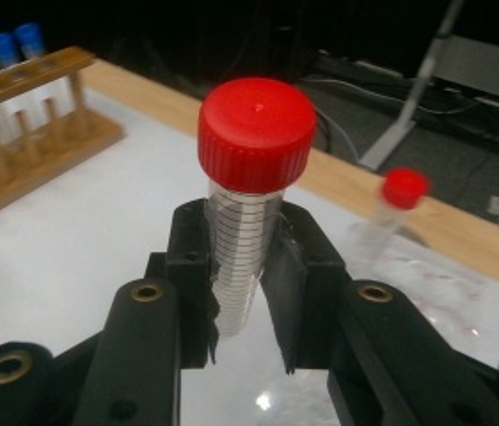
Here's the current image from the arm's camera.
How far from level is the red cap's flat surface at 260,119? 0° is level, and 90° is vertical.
12 deg
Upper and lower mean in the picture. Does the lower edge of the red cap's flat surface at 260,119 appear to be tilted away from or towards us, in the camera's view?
Towards us
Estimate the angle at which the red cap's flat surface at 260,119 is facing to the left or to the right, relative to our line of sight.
To the right by 6 deg
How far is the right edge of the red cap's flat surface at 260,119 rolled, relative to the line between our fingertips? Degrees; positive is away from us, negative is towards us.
-3
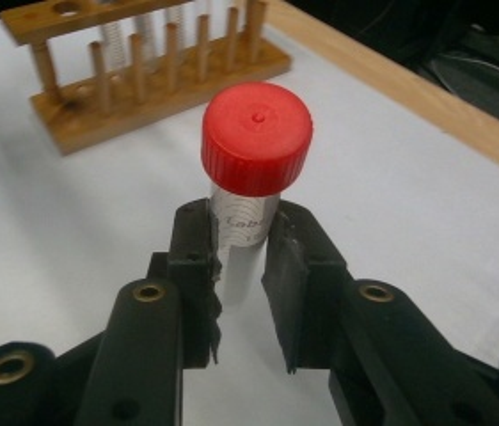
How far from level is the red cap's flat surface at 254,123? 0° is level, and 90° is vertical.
15 deg
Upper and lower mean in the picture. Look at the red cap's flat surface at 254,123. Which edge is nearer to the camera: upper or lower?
The lower edge
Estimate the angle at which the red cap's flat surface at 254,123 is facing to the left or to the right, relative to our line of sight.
To the right by 1 deg
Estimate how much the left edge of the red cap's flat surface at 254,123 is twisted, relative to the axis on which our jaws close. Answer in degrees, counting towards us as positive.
-6
